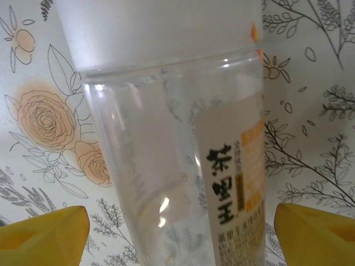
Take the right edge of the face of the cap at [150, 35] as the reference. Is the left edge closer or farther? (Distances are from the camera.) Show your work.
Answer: Normal (right, down, forward): x=-0.18, y=0.40, z=-0.90
Result: farther
